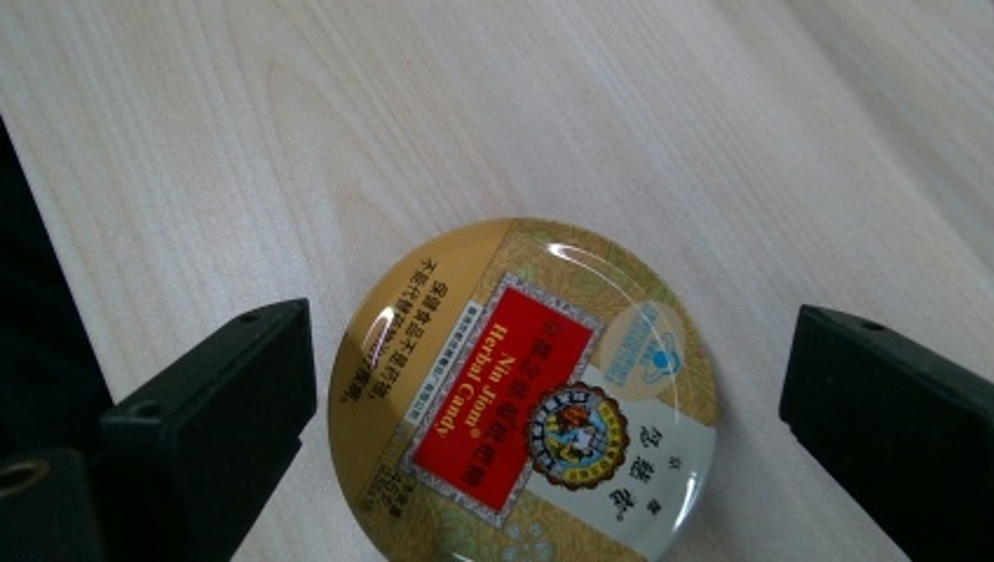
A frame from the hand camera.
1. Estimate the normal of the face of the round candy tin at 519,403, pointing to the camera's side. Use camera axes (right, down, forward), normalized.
x=-0.03, y=-0.19, z=-0.98
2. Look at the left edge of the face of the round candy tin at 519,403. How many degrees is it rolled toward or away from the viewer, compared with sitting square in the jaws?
Away by 2 degrees.
